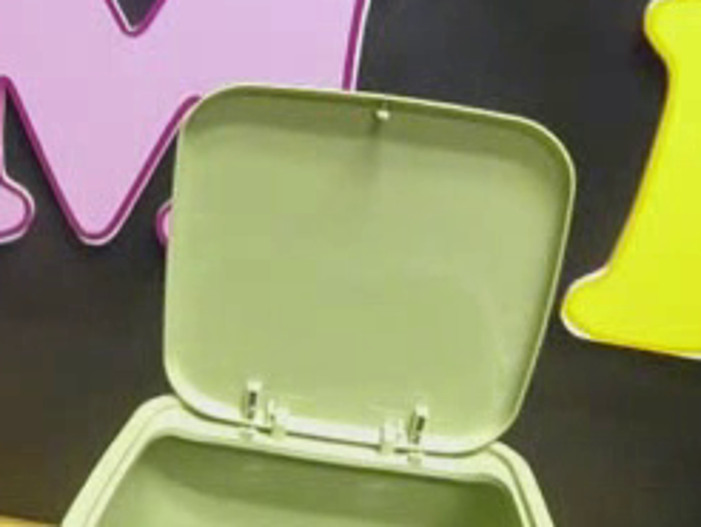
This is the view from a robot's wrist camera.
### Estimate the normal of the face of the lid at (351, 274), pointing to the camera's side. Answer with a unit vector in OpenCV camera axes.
x=-0.06, y=0.30, z=-0.95

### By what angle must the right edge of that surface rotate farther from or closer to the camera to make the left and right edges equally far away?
Turn it 3° farther from the camera

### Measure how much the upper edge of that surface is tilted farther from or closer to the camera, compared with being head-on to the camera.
19° closer

